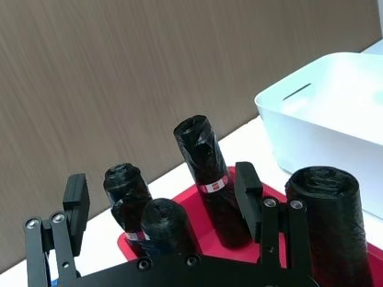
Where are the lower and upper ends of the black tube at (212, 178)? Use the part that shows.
(238, 247) and (189, 117)
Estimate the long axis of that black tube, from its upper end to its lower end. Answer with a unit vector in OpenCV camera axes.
(0.33, 0.87, 0.37)
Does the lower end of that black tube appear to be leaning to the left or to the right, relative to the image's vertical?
Right.
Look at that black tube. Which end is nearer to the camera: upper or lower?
Upper.
